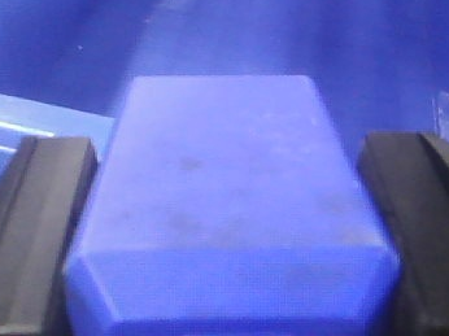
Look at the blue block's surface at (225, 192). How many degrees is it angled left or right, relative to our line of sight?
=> right by 3 deg
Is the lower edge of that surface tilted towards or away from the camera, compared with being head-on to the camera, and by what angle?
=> towards the camera by 51 deg
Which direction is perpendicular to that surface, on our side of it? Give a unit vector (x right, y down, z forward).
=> (0.04, -0.80, -0.60)
